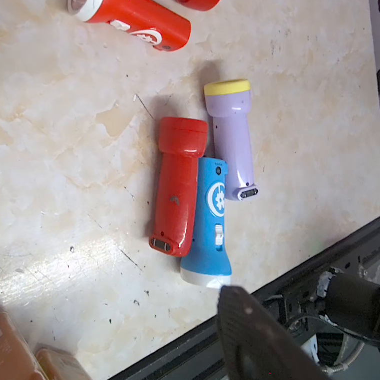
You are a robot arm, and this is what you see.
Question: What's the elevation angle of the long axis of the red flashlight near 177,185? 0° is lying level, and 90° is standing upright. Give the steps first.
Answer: Ends: upper 184,118; lower 170,255
Axis, lower to upper (right, down, forward): x=0.13, y=-0.99, z=-0.12
Up: x=0.72, y=0.11, z=-0.69
Result: 4°

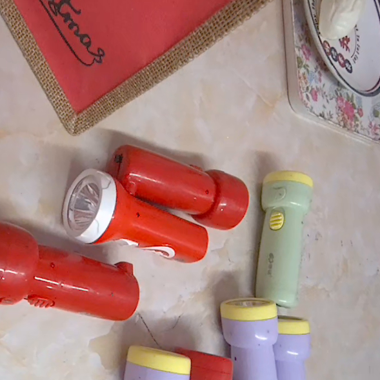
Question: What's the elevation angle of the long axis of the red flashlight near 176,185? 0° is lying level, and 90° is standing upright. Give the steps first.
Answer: Ends: right 246,213; left 110,159
Axis, left to right (right, down, forward): x=0.72, y=0.28, z=0.64
Up: x=0.73, y=-0.18, z=-0.66
Result: 3°

